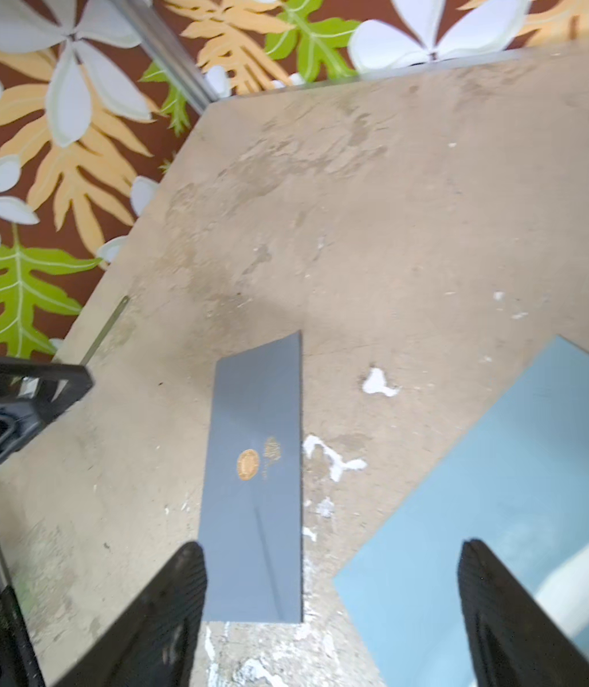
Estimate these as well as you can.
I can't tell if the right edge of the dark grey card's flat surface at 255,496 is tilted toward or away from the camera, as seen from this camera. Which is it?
Toward.
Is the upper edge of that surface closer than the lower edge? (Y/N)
N
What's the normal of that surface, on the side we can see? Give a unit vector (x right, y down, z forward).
(-0.56, -0.39, -0.73)
